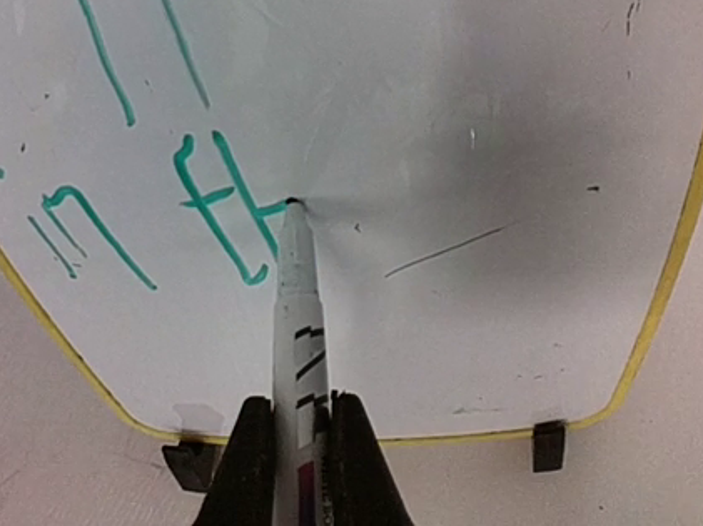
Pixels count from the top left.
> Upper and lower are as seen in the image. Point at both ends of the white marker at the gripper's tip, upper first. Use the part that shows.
(297, 199) and (301, 525)
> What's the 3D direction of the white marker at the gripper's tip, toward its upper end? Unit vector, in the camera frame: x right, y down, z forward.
[-0.08, -0.67, 0.74]
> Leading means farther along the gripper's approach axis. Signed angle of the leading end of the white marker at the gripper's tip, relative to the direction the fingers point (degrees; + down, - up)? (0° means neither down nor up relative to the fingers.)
-2
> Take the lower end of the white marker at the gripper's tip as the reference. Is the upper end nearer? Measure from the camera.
no
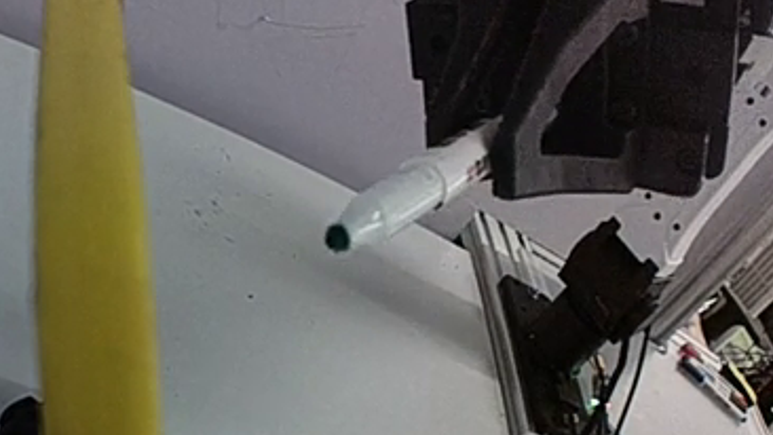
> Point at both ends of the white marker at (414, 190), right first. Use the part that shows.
(503, 136) and (326, 243)
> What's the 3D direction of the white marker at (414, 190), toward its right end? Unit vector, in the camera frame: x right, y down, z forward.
[0.51, -0.31, 0.80]
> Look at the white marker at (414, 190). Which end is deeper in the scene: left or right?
right
